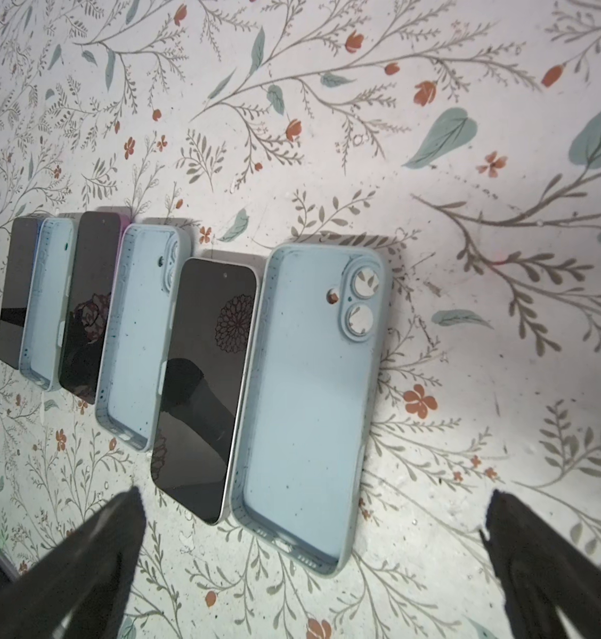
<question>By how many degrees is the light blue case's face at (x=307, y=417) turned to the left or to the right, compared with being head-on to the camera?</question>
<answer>34 degrees left</answer>
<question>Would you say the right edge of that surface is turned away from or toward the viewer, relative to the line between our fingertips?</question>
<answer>toward</answer>
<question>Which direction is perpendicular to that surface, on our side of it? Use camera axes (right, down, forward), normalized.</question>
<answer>[-0.57, -0.07, -0.82]</answer>
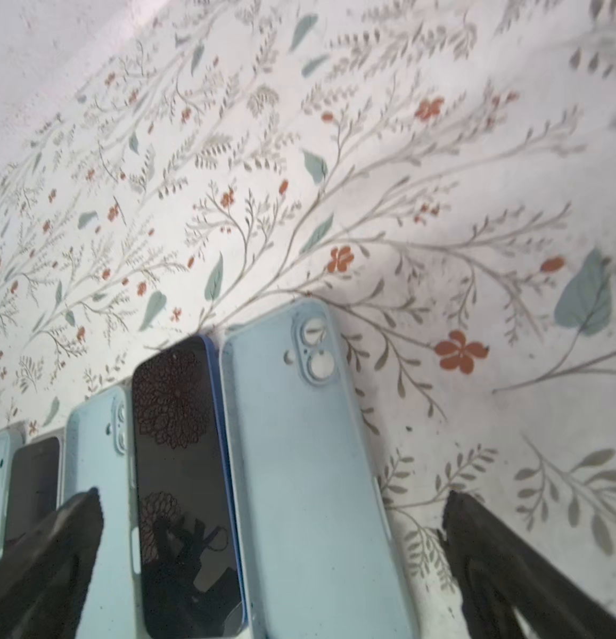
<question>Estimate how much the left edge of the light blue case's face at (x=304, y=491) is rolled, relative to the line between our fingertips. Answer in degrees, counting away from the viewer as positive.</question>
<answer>32</answer>
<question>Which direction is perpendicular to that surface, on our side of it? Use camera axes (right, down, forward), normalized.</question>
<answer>[-0.45, -0.26, -0.86]</answer>
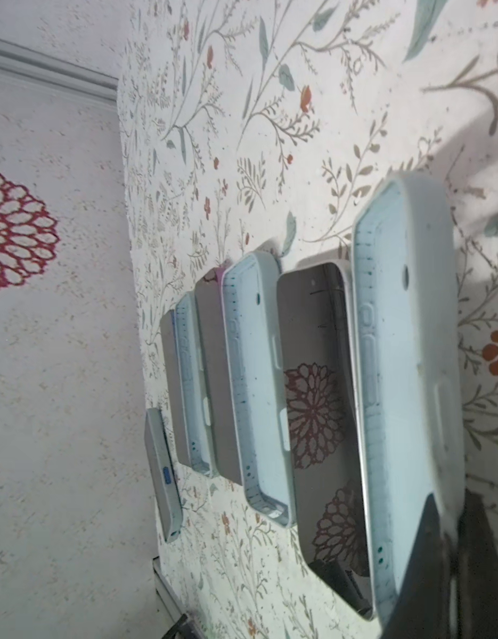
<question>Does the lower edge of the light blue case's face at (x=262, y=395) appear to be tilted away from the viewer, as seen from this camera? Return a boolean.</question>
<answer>true</answer>
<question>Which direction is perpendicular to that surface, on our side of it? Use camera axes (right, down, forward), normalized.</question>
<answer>[-0.94, 0.10, -0.33]</answer>
